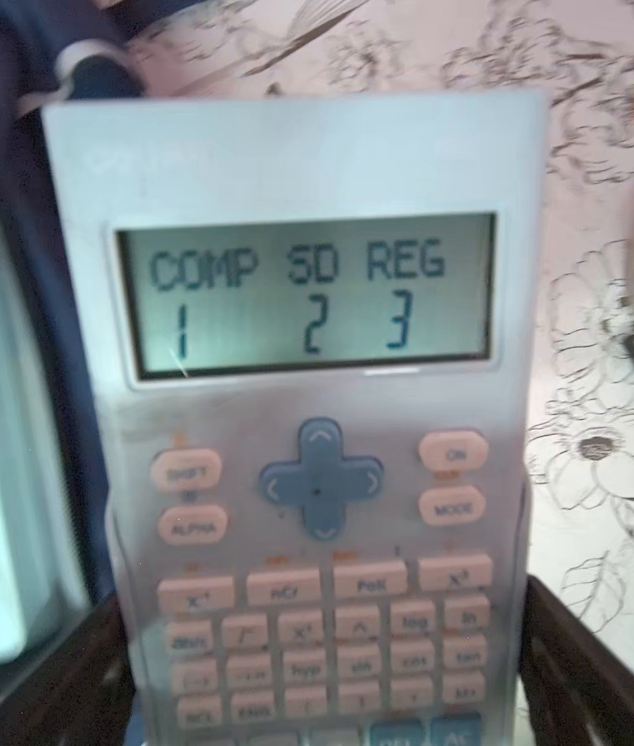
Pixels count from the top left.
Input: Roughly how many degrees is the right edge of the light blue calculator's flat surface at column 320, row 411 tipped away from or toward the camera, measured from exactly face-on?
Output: Away from the camera by 2°
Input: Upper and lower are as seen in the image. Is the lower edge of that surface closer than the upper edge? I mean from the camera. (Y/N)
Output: N
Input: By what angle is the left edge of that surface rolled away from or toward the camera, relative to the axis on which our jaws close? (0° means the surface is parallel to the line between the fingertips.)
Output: Toward the camera by 2°
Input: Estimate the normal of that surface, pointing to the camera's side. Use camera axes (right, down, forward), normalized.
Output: x=0.03, y=0.23, z=-0.97
